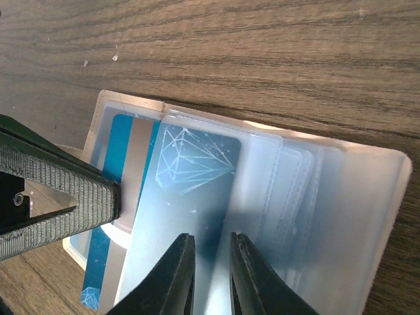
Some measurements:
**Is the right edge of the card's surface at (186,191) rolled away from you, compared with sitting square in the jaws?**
no

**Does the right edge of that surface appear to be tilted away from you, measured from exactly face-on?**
no

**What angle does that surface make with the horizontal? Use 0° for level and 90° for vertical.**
12°

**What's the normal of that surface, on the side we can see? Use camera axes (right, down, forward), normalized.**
x=-0.35, y=-0.04, z=-0.94

